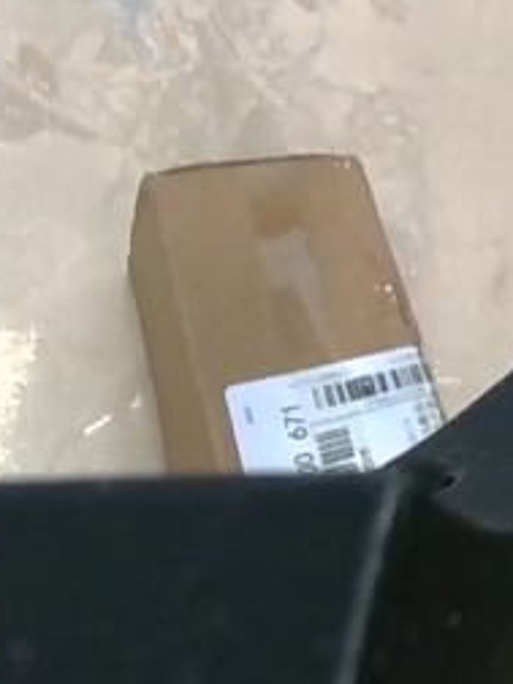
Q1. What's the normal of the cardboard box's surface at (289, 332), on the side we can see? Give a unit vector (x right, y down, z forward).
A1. (0.17, -0.40, -0.90)

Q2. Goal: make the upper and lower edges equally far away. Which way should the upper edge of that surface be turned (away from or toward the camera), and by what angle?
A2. turn it toward the camera by 24 degrees

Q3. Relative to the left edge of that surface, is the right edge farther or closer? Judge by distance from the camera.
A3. farther

